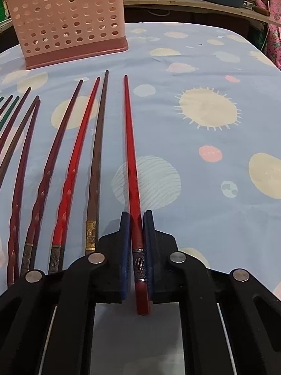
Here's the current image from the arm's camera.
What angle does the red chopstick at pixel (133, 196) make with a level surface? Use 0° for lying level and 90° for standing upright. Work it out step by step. Ends: upper (125, 75); lower (143, 315)
Axis, lower to upper (right, down, forward): (-0.08, -0.84, 0.54)
Up: (-0.04, -0.50, -0.86)
Result: 2 degrees
